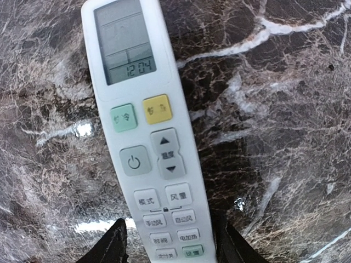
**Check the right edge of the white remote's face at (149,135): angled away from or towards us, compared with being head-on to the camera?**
towards us

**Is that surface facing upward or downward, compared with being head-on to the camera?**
downward

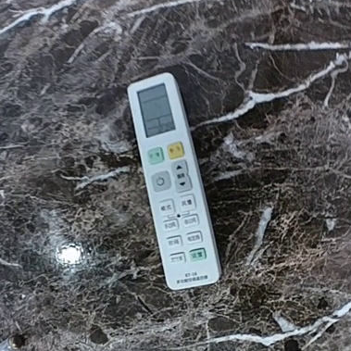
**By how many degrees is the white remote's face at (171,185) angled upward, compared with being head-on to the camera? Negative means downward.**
8

